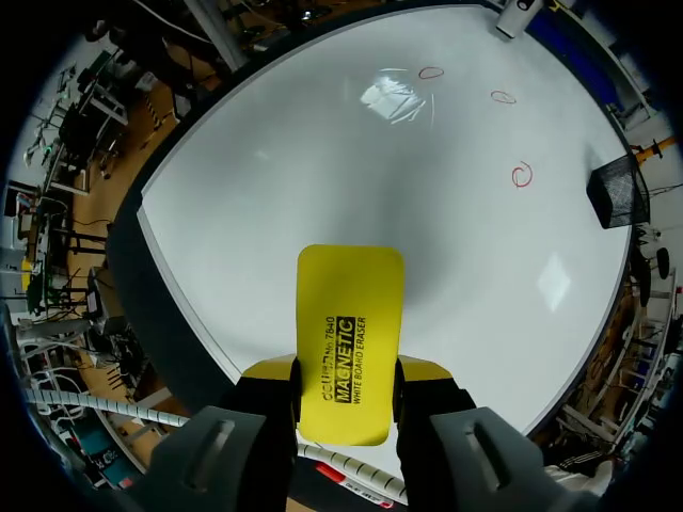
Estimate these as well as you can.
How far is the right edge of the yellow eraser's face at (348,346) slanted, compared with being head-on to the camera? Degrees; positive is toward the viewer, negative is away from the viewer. 2
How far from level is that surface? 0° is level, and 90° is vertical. 2 degrees.
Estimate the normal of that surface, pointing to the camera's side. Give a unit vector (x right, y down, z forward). [-0.07, -0.10, -0.99]
